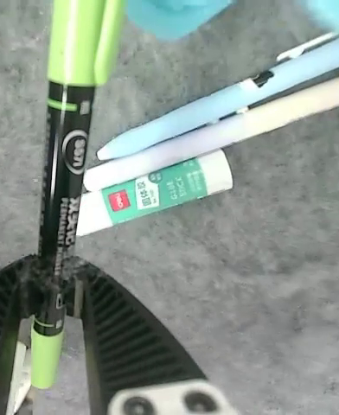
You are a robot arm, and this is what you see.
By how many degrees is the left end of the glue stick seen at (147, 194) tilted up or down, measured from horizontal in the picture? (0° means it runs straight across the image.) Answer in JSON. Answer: {"direction": "down", "degrees": 18}
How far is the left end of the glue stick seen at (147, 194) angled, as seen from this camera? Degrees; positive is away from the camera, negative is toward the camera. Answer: 4
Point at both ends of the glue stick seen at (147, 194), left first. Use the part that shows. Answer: (71, 219) and (230, 168)
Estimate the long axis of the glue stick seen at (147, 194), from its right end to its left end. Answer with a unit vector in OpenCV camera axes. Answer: (-0.95, 0.30, 0.02)
